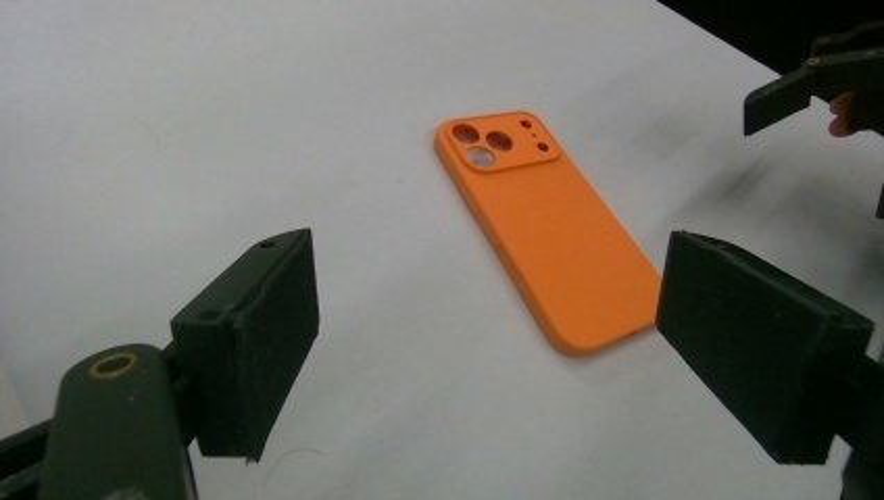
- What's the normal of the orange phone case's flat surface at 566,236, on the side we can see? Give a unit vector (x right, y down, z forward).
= x=0.22, y=-0.55, z=-0.81
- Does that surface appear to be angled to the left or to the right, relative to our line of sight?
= To the right.
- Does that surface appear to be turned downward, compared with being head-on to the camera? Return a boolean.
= False
